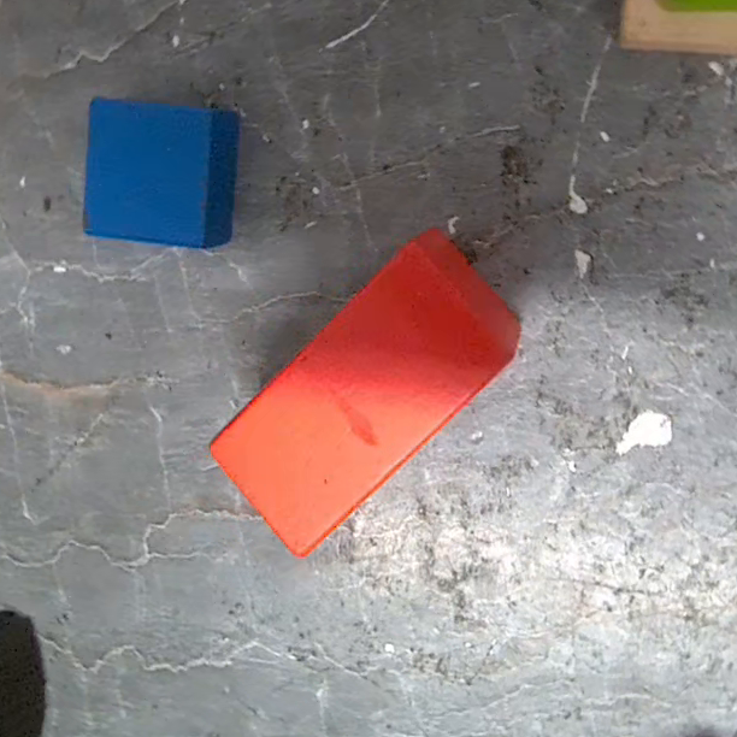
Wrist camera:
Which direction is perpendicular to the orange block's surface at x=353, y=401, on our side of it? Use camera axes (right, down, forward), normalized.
[-0.24, 0.25, -0.94]
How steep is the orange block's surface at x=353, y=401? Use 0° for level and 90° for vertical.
1°
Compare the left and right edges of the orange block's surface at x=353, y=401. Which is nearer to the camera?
the right edge
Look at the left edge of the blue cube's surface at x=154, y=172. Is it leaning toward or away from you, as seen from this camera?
away from me
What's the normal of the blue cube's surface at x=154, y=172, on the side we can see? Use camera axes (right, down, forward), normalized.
[-0.21, 0.25, -0.95]
